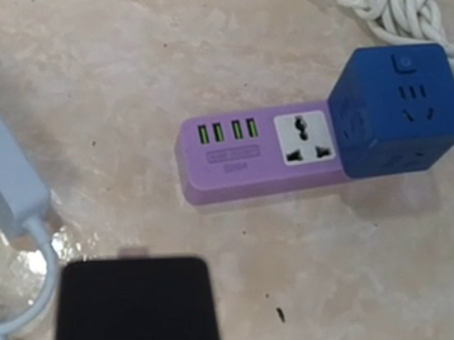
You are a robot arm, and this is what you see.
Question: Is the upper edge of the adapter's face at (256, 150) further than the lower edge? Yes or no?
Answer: yes

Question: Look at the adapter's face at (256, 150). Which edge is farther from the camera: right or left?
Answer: the right edge

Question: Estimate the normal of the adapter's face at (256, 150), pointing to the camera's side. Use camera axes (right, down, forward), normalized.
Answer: (0.14, -0.35, -0.92)

